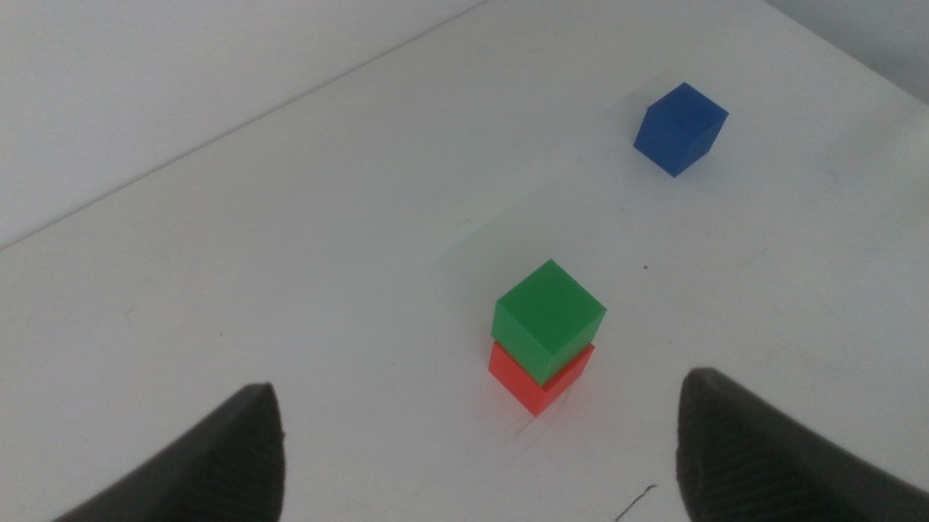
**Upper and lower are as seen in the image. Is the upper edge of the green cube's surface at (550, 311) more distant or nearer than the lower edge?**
more distant

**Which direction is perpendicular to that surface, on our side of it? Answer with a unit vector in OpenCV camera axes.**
x=-0.01, y=-0.38, z=-0.93

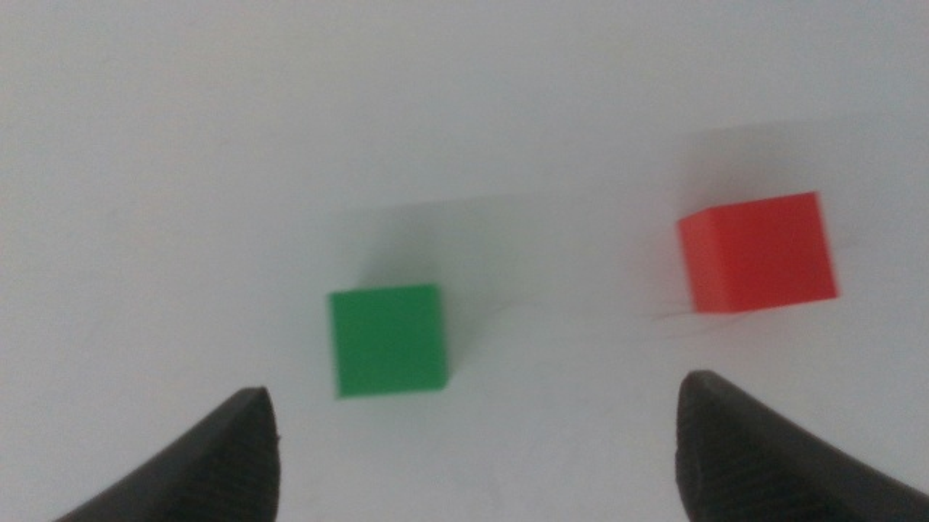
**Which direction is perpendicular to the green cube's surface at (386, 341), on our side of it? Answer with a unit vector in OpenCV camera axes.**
x=0.02, y=-0.12, z=-0.99

